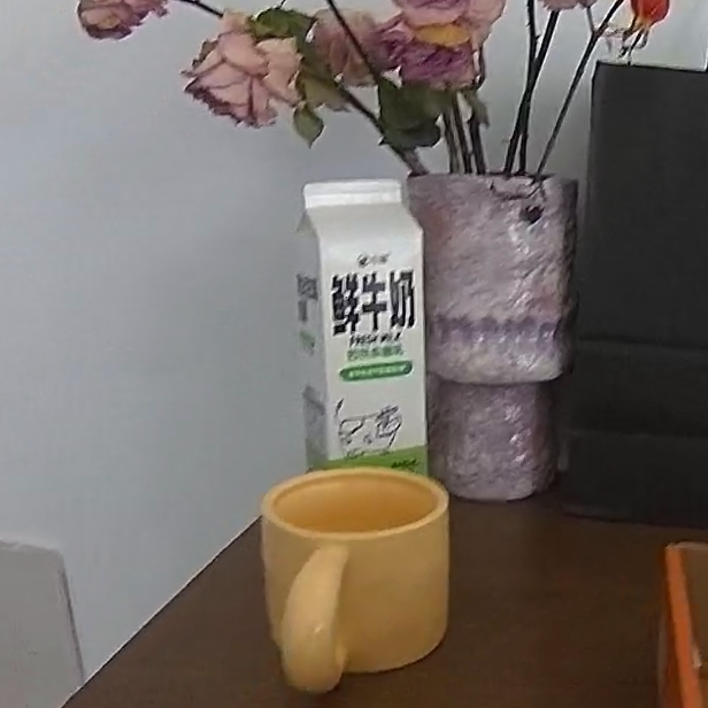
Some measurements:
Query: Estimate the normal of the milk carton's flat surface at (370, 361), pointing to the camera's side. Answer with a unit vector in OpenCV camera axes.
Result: [0.31, 0.16, -0.94]
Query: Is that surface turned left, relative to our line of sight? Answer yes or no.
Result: no
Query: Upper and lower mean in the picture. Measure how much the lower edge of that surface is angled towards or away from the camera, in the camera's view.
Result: away by 10°
